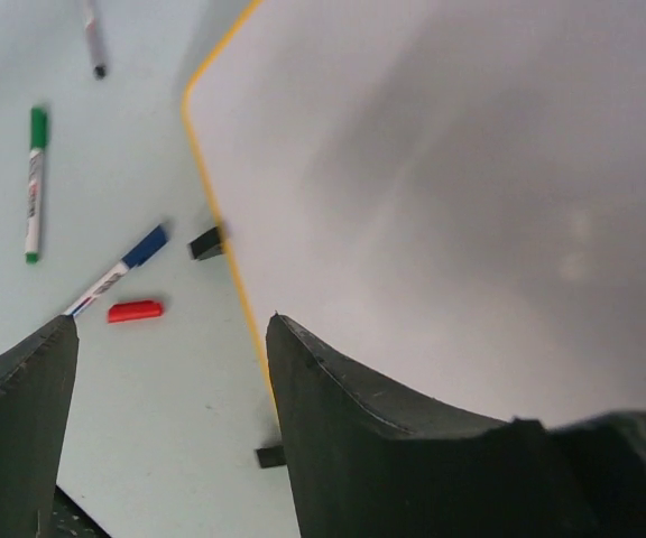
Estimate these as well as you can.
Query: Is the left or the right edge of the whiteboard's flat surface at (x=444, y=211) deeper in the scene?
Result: the left edge
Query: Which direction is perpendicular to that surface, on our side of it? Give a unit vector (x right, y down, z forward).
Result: (-0.61, 0.03, -0.79)
